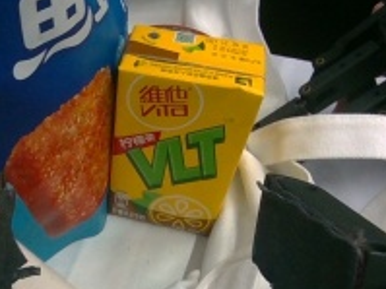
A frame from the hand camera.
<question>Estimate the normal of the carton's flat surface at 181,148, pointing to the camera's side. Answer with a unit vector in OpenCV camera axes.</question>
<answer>x=-0.10, y=0.65, z=-0.75</answer>
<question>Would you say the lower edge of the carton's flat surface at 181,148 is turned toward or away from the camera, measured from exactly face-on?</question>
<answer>away</answer>
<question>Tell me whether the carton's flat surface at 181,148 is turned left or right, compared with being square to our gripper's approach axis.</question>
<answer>left</answer>
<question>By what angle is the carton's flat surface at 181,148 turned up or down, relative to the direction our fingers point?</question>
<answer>down by 31°</answer>
